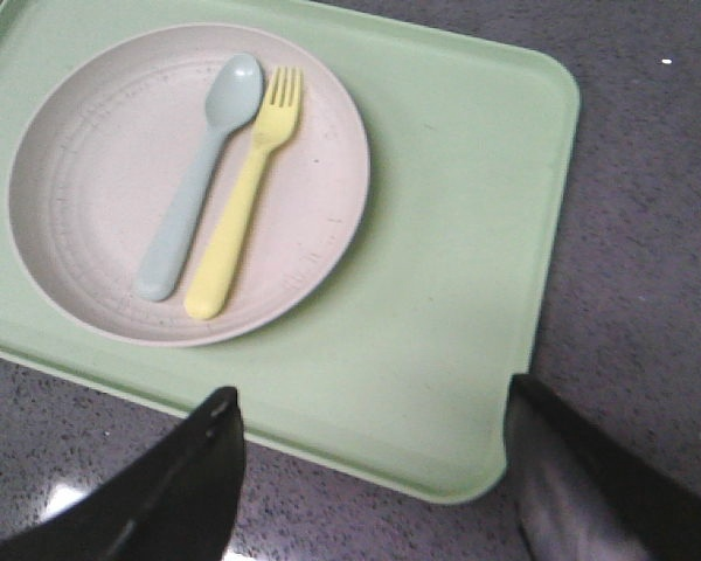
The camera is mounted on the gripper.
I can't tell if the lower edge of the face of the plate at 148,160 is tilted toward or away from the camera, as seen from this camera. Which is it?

Toward

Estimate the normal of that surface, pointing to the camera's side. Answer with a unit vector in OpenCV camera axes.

(-0.04, -0.33, -0.94)

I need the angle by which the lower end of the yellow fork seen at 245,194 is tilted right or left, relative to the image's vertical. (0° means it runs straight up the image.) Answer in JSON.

{"direction": "left", "degrees": 22}

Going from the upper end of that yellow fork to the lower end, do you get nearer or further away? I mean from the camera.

Nearer

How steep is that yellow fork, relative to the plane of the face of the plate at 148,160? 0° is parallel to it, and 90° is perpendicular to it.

1°

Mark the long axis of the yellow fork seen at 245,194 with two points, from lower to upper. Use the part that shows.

196,318 and 295,67

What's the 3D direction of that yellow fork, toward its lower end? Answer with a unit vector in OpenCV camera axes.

(-0.27, 0.90, -0.33)

